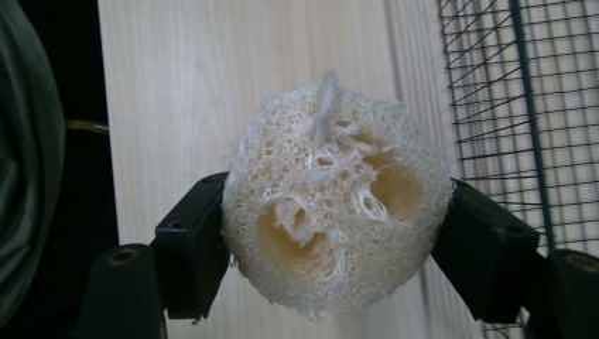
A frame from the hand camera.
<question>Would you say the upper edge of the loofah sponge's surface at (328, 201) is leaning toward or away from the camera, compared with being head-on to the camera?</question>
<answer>toward</answer>
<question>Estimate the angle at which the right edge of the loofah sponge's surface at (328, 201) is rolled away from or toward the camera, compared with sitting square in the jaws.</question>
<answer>away by 1°</answer>
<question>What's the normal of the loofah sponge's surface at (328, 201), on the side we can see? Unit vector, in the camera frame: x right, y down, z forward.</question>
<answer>(0.02, 0.15, -0.99)</answer>
